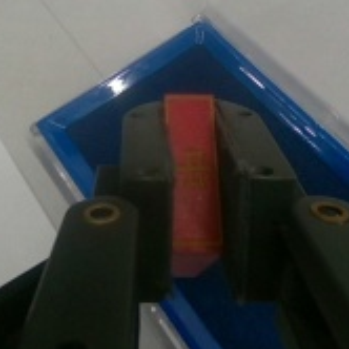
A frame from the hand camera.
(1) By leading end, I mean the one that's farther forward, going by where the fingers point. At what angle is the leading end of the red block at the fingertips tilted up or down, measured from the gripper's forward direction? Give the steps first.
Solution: Ends: upper (194,95); lower (199,276)
Axis, lower to upper (right, down, forward): [0.00, -0.92, 0.38]
Fingers: [-0.06, -0.43, 0.90]
Result: 42 degrees up
